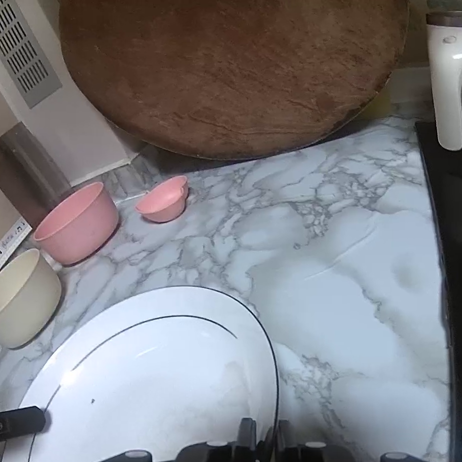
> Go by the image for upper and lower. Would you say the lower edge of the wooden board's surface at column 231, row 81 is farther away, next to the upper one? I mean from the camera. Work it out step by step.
Normal (right, down, forward): [-0.17, 0.63, -0.76]
Result: Yes.
